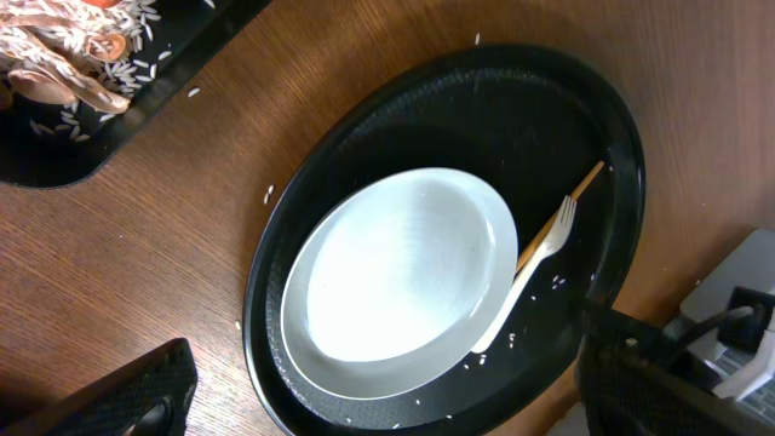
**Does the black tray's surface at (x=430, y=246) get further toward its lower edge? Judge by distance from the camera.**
yes

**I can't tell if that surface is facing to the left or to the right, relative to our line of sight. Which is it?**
to the right

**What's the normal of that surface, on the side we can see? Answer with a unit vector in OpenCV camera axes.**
(0.41, 0.36, -0.84)

